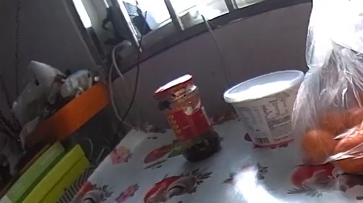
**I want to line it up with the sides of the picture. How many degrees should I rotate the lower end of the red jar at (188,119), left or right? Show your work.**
Ends: lower (206,158); upper (171,80)
Result: turn it 24° left

